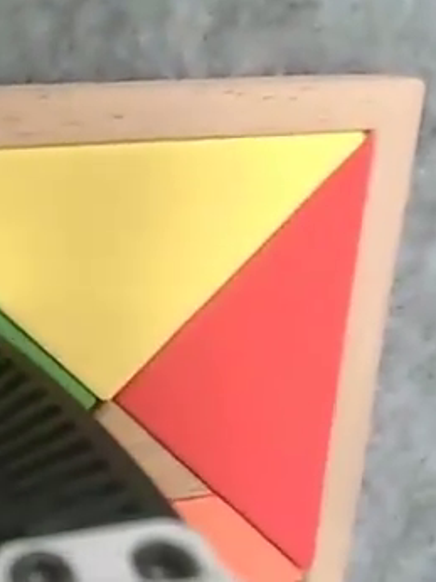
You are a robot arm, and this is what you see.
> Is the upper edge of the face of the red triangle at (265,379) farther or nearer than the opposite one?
Nearer
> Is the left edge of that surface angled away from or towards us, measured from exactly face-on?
Towards us
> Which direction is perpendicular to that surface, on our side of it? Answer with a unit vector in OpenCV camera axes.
[0.55, 0.39, -0.74]
